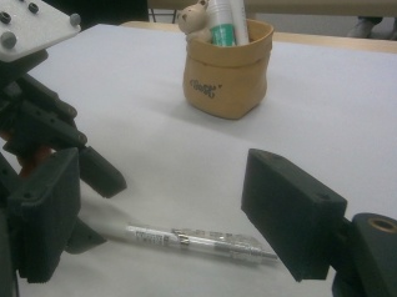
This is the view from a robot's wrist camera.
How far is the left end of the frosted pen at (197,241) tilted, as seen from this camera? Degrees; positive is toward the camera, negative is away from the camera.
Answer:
-3
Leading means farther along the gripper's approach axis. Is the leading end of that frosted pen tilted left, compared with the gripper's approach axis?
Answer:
Yes
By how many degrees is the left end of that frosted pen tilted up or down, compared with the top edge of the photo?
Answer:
7° up
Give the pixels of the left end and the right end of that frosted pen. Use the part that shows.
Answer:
(125,232) and (277,252)
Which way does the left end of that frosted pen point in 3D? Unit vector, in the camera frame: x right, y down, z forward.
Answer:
(-1.00, -0.04, 0.07)
